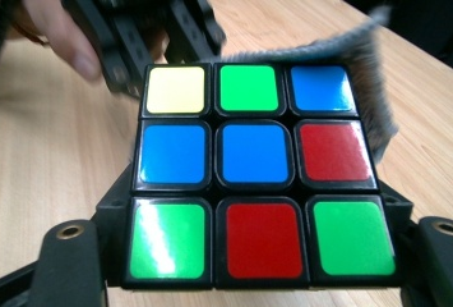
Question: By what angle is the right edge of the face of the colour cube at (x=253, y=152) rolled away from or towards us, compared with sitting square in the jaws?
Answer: 2° towards

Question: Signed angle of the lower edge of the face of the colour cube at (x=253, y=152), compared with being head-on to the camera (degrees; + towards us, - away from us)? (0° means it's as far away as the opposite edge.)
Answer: 24

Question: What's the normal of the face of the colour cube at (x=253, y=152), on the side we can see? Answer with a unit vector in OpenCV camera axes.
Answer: [0.02, -0.41, -0.91]

